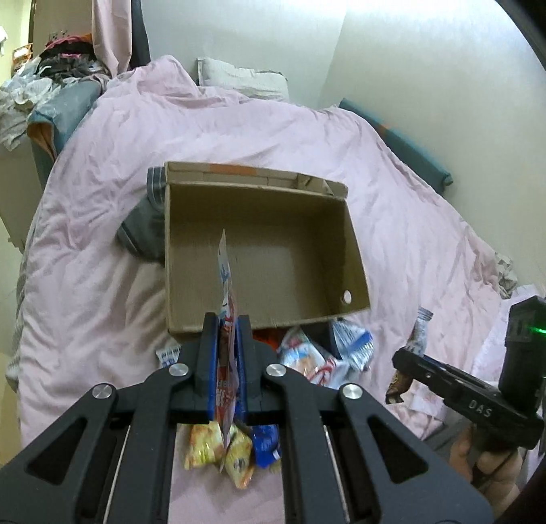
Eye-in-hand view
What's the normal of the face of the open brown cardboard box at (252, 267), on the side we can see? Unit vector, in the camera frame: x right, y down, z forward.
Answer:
x=0.39, y=-0.36, z=-0.85
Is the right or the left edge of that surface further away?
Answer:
The right edge.
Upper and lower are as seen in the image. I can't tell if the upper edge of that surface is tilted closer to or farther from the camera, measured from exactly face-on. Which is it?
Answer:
Farther from the camera.
